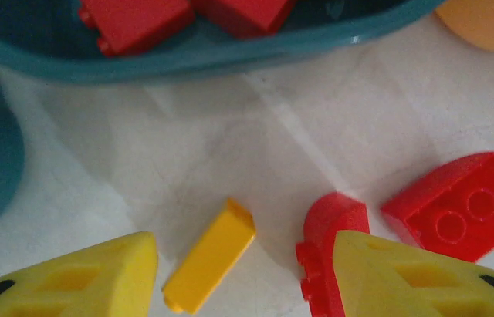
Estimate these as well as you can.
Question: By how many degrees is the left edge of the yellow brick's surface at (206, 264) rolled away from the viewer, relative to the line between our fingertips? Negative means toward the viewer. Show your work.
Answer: Normal (right, down, forward): (0.00, 0.01, -1.00)
Line between the fingertips: (1.00, -0.01, 0.01)
Result: 1

